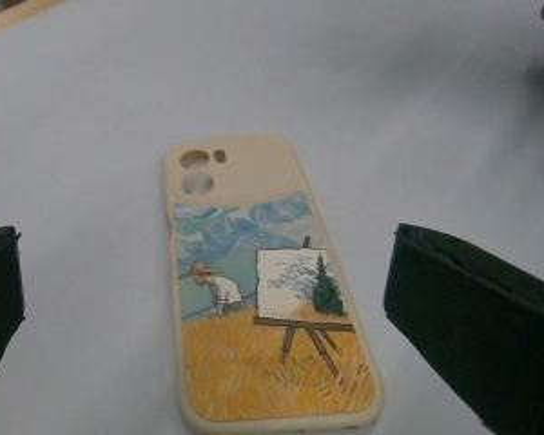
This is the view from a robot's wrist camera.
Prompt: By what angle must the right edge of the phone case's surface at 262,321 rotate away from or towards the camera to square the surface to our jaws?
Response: turn it away from the camera by 7 deg

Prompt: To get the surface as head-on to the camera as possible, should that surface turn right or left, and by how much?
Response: turn it left by 6 deg

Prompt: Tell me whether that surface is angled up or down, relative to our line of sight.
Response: up

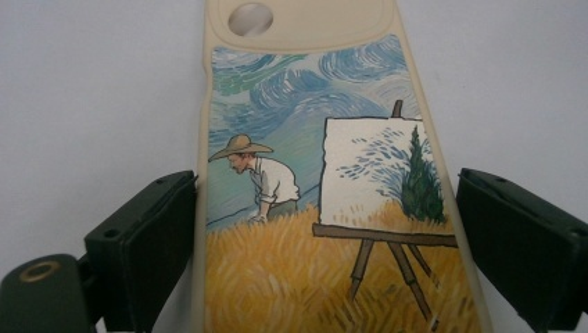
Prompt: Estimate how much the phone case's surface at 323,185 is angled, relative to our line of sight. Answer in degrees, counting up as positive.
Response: 22

